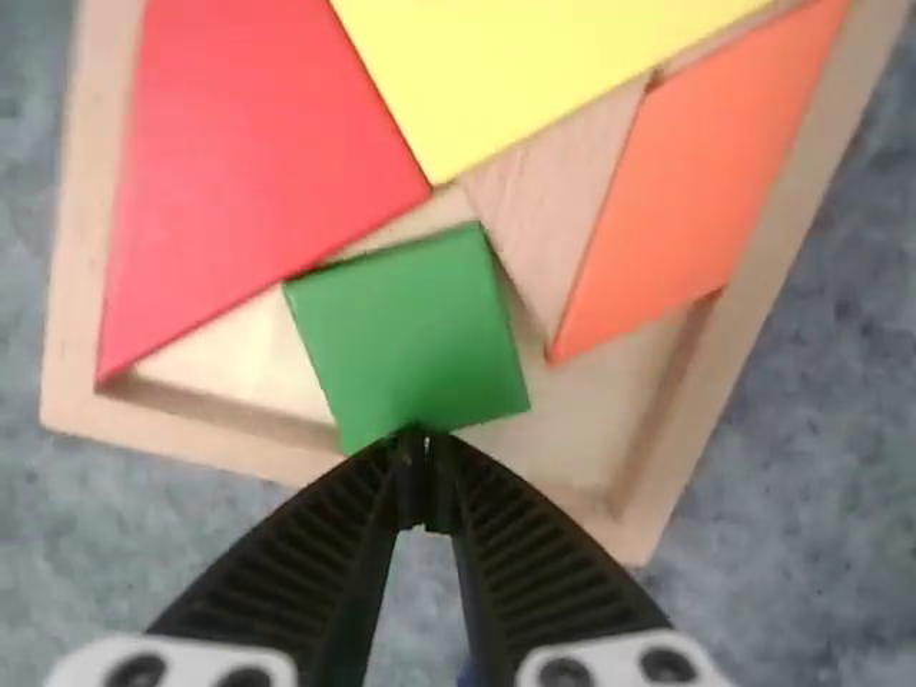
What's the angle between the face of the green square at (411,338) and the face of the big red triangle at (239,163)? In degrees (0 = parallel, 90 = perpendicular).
2°
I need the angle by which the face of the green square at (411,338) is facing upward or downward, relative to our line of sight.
downward by 21°
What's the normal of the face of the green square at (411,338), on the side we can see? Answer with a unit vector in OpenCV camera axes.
[0.01, 0.36, -0.93]
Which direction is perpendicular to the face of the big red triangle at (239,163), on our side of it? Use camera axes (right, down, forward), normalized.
[0.01, 0.33, -0.95]
